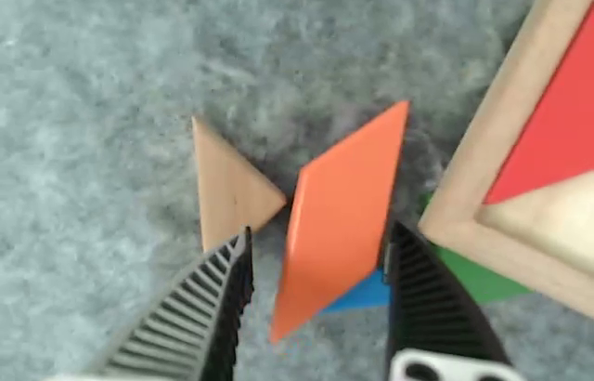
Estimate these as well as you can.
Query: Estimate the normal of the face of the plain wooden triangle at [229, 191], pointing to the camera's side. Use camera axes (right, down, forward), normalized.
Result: (-0.02, 0.23, -0.97)
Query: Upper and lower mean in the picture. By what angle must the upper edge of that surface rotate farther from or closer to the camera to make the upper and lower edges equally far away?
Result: Turn it farther from the camera by 14 deg.
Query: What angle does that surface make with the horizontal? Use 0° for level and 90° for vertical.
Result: 3 deg.
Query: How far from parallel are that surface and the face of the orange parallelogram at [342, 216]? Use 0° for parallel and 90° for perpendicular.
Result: 3 deg.
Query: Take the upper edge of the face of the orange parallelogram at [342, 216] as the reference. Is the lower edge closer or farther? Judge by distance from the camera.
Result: Farther.
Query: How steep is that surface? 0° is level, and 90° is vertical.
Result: 1 deg.
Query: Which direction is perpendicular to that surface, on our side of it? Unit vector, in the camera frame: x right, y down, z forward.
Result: (0.02, 0.19, -0.98)
